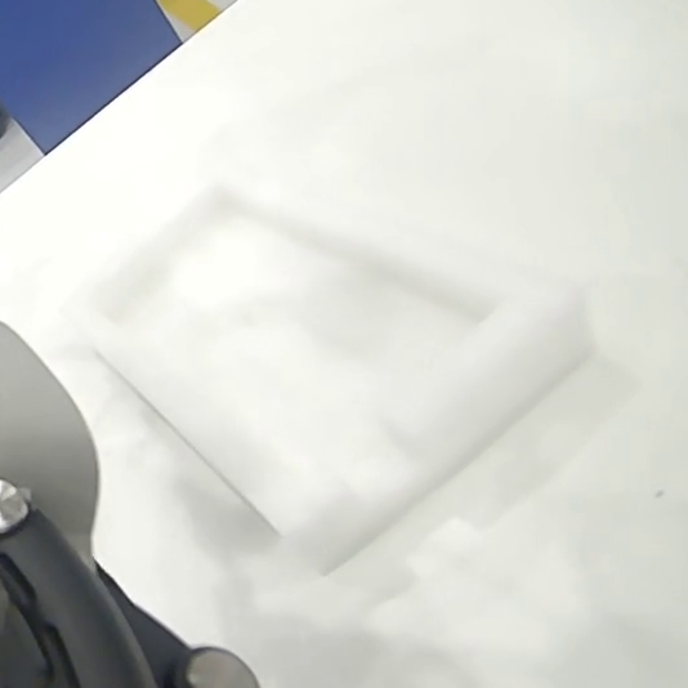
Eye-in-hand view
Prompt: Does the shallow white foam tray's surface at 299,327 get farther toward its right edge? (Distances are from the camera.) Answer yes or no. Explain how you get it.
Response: Normal (right, down, forward): x=-0.23, y=-0.56, z=-0.79
Result: No

